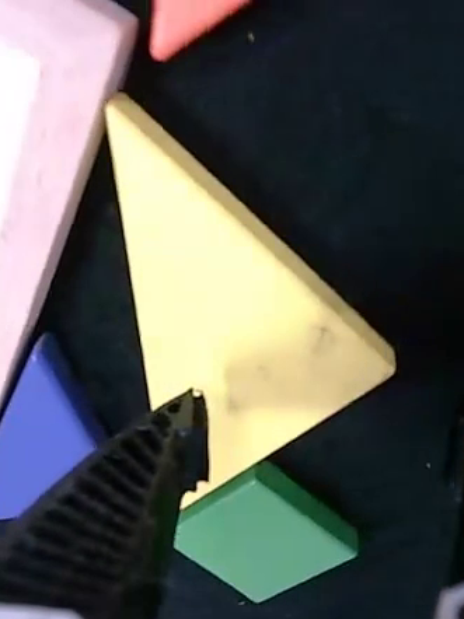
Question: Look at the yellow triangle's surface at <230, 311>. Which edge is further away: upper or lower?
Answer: Lower

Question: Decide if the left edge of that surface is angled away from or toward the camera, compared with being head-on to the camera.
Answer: Away

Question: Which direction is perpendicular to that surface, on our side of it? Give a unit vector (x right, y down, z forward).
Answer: x=-0.18, y=0.54, z=-0.82

